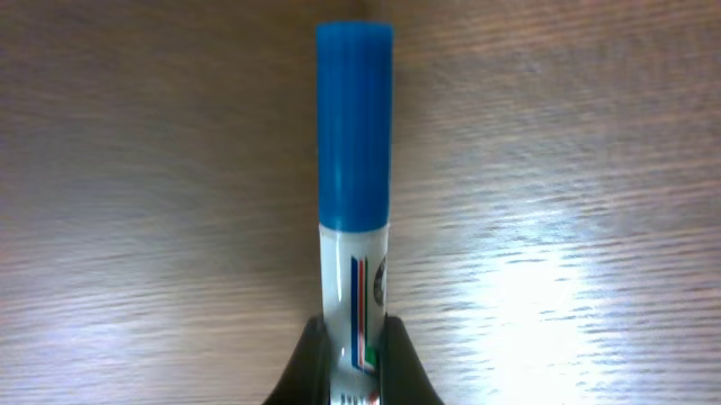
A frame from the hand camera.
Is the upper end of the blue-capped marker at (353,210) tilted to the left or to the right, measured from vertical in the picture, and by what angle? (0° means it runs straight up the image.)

Right by 1 deg.

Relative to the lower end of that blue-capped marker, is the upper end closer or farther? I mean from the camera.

Closer.

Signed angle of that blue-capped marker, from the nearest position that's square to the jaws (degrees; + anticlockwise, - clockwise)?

0

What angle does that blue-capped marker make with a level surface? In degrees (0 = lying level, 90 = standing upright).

9 deg.

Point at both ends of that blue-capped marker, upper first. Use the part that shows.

(355,21) and (352,403)

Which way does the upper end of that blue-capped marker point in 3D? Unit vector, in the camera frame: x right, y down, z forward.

(0.01, -0.98, -0.21)

